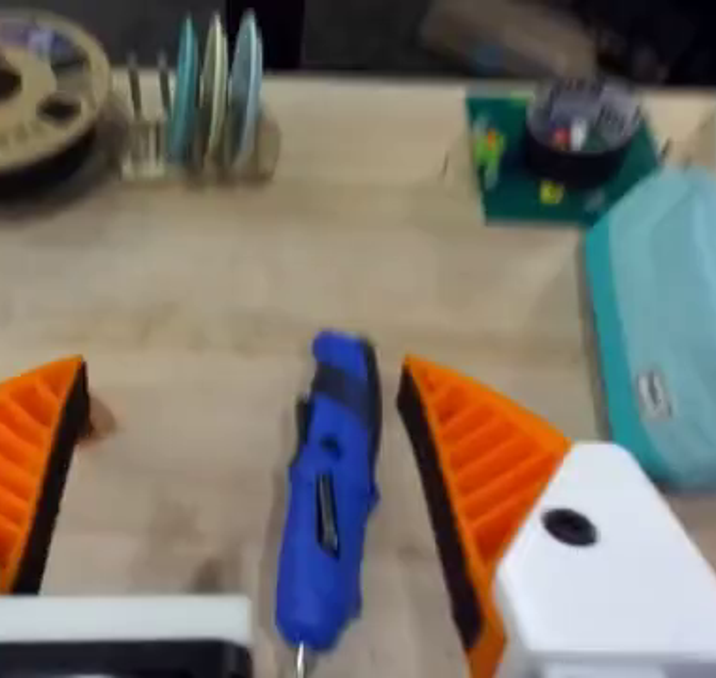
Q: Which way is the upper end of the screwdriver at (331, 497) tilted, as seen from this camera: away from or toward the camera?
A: away from the camera
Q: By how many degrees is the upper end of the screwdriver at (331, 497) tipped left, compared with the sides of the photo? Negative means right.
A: -8
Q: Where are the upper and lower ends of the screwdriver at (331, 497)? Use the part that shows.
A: (353, 334) and (306, 677)
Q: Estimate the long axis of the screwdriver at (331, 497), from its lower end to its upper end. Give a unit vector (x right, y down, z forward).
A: (0.11, -0.81, 0.57)
